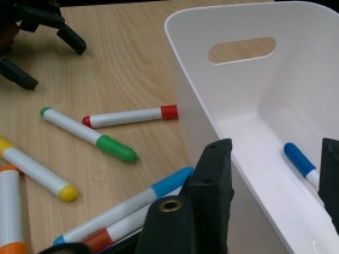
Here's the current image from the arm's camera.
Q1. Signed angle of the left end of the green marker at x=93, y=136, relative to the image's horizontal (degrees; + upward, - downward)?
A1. 27

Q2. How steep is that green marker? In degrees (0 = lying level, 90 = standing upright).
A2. 0 degrees

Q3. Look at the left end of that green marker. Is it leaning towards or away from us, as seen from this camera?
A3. Away from us

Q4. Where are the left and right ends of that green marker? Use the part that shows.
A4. x=41, y=110 and x=136, y=159

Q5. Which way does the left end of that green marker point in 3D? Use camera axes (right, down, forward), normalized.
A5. (-0.79, -0.39, 0.47)

